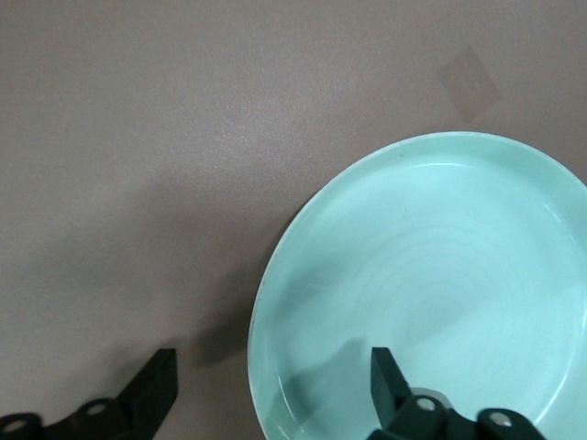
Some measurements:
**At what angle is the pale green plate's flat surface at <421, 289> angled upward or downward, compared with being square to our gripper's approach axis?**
0°

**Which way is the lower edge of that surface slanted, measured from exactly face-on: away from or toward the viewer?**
away

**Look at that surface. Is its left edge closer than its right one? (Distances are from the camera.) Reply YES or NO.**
YES

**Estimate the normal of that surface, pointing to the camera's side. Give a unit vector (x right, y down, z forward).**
[0.15, 0.08, -0.99]

